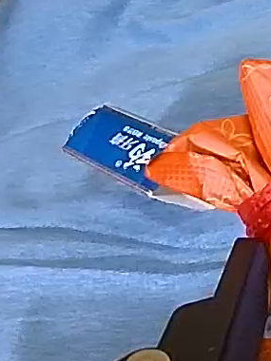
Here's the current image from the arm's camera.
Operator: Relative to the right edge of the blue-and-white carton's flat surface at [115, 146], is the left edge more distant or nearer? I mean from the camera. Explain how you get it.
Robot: Normal (right, down, forward): (-0.48, -0.57, -0.67)
Result: more distant
